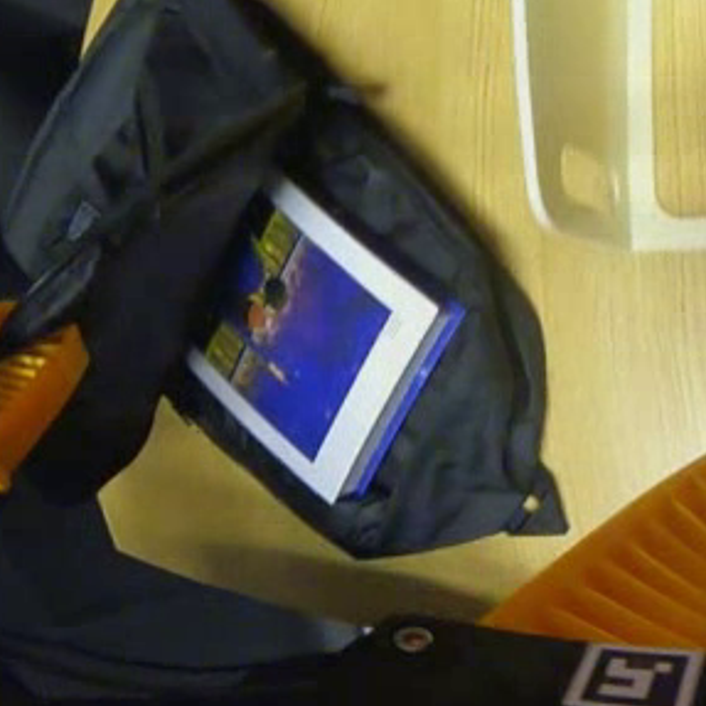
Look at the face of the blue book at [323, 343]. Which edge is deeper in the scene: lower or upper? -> the lower edge
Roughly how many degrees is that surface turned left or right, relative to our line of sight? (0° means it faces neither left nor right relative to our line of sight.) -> left by 39°
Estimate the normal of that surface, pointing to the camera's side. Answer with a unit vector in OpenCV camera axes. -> (-0.59, 0.15, -0.79)
